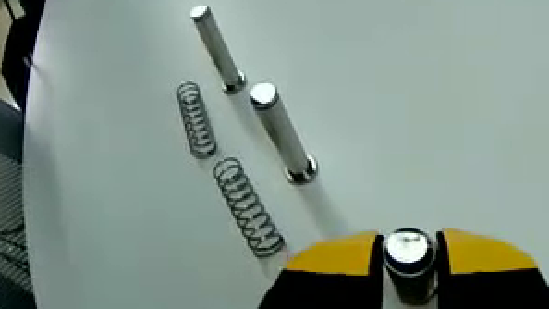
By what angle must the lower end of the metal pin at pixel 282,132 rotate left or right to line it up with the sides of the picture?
turn it left by 27°
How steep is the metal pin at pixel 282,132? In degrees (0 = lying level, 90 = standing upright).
89°
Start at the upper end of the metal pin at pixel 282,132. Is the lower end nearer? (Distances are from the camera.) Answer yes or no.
no
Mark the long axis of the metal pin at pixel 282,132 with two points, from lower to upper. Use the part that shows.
308,181 and 257,83
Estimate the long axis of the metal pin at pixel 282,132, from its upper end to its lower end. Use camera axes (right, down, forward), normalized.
(0.32, 0.54, 0.78)
